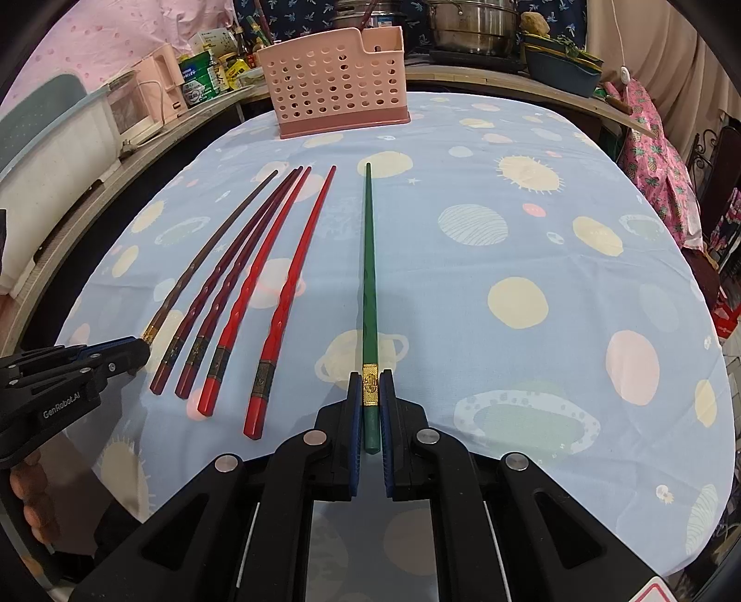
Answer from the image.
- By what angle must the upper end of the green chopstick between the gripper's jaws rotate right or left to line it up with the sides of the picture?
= turn it 1 deg right
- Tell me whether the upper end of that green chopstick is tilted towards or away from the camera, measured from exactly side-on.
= away from the camera
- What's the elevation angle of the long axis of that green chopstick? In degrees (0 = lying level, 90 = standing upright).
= 2 deg
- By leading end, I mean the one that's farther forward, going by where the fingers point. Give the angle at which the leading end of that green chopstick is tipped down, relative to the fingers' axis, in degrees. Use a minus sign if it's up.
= -38
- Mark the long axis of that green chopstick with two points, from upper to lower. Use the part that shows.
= column 368, row 162 and column 371, row 454
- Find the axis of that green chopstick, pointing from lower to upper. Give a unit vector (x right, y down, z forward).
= [-0.01, -0.78, 0.63]
